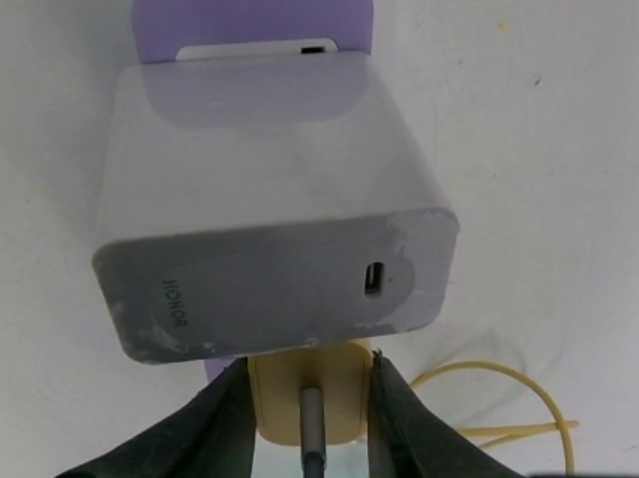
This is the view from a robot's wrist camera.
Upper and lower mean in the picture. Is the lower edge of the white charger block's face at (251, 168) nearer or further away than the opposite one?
Nearer
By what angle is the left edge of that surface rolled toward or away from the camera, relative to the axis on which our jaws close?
2° toward
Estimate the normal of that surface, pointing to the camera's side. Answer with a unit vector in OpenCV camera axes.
(0.01, -0.75, -0.66)
